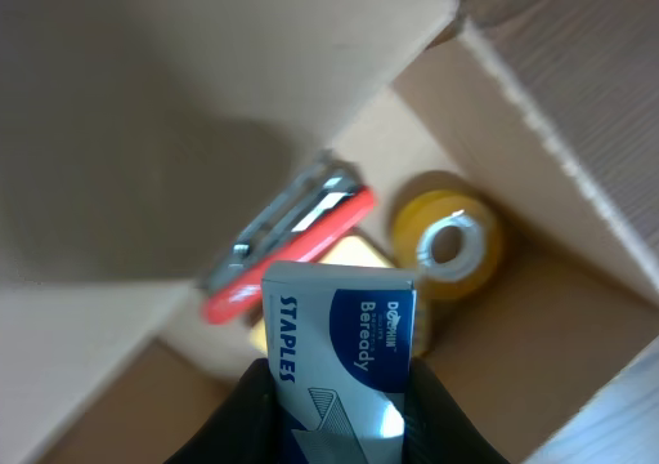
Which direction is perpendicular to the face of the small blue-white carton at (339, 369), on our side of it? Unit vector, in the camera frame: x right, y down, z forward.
[-0.07, 0.15, -0.99]

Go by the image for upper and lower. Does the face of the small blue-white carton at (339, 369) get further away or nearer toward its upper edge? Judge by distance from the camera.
Nearer.

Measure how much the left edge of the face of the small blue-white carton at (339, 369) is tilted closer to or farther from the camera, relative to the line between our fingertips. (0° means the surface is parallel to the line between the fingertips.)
3 degrees farther from the camera.

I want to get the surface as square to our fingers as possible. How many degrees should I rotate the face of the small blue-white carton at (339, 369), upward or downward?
Turn it 17 degrees downward.

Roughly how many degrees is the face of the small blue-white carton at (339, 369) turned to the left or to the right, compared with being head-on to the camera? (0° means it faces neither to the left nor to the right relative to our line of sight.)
3 degrees to the left.

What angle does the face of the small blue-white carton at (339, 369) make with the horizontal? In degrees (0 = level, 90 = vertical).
13 degrees.

